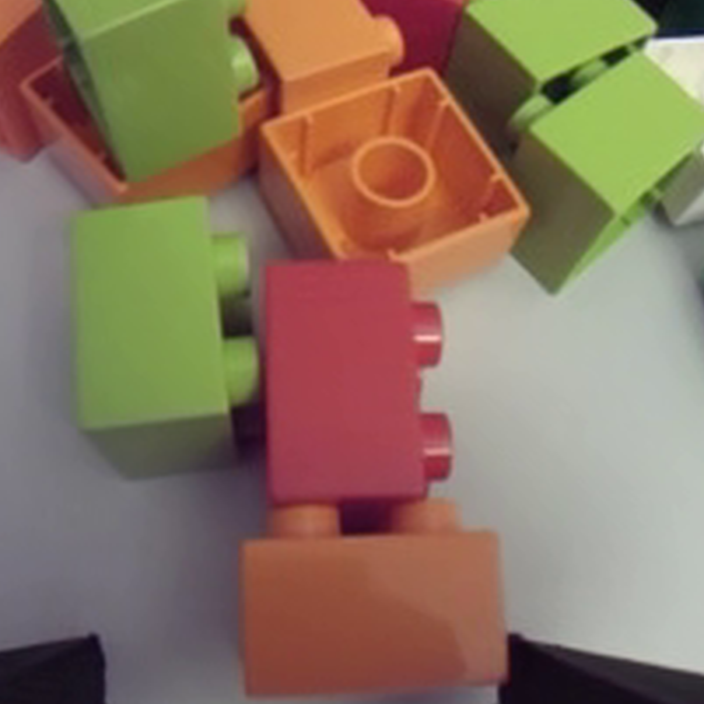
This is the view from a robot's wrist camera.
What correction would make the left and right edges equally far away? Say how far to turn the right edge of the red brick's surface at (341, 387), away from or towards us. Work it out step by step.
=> Normal (right, down, forward): (0.07, -0.34, -0.94)
Result: turn it 4 degrees towards us
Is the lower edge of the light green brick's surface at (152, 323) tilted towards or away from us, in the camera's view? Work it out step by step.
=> Normal (right, down, forward): (0.07, -0.34, -0.94)
Result: towards us
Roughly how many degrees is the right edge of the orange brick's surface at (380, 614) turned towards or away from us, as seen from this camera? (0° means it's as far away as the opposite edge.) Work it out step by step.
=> Normal (right, down, forward): (0.08, -0.30, -0.95)
Result: 7 degrees away from us
